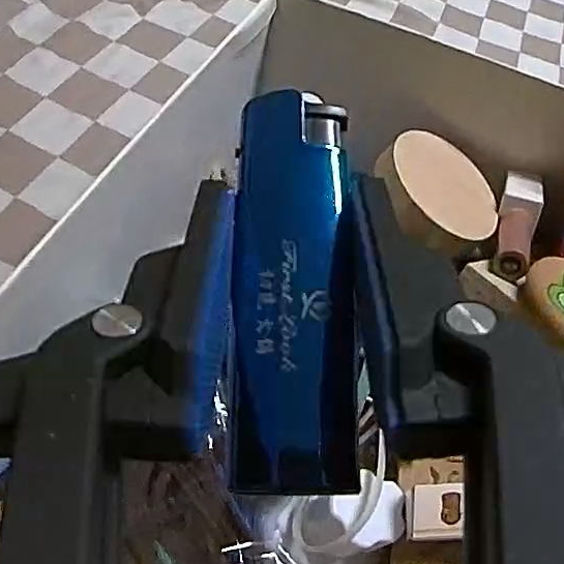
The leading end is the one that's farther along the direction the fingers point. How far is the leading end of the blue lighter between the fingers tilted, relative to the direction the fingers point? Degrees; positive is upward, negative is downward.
41
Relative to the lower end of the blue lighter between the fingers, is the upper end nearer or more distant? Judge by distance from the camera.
More distant.
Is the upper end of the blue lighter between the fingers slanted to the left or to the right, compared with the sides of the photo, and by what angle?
1° left.
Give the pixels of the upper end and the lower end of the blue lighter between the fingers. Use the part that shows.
(291, 90) and (296, 494)
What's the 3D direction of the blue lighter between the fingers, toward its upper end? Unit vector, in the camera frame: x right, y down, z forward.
[-0.01, -0.98, 0.21]
